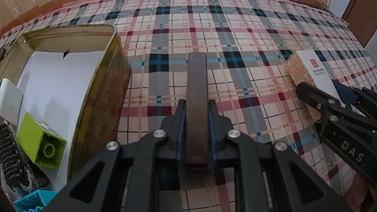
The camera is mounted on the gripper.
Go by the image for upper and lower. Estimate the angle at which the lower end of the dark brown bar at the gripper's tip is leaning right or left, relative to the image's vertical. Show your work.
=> Ends: lower (197, 169); upper (197, 52)
Result: 0 degrees
